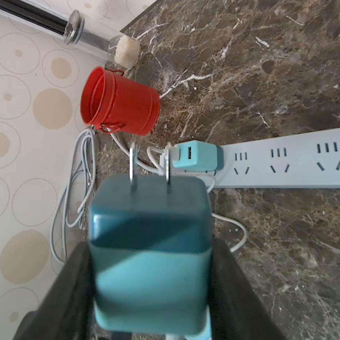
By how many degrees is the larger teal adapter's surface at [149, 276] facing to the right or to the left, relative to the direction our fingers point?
Left by 5°
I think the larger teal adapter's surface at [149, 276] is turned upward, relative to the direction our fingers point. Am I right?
Yes
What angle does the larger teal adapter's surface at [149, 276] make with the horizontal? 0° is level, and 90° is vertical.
55°
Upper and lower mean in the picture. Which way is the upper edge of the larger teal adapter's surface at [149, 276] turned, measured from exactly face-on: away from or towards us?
Towards
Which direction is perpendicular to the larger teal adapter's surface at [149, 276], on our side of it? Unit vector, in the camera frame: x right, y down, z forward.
x=-0.03, y=0.41, z=-0.91
